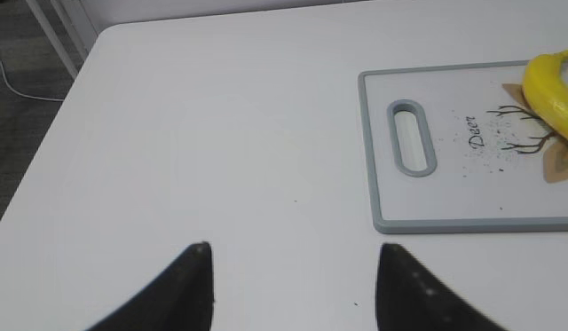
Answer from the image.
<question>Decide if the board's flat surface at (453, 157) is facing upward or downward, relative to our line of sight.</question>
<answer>upward</answer>
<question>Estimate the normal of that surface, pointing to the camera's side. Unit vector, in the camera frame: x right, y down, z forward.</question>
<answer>x=-0.12, y=-0.65, z=-0.75</answer>
